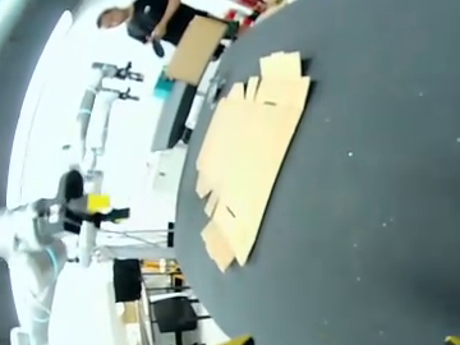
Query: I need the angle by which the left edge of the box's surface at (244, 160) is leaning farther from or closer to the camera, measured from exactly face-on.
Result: 64° farther from the camera.
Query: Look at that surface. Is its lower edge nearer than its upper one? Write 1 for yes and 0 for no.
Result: 1
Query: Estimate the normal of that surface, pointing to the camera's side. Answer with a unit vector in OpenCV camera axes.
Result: (-0.90, -0.20, -0.39)
